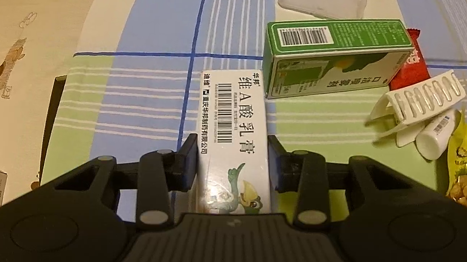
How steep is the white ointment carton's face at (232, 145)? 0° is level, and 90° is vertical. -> 4°
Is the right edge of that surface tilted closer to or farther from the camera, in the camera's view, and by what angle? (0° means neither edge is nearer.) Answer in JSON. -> {"direction": "closer", "degrees": 2}
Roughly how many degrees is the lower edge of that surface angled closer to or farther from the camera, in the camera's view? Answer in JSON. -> {"direction": "closer", "degrees": 18}
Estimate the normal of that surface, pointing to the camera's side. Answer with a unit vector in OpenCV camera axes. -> (-0.03, -0.36, -0.93)
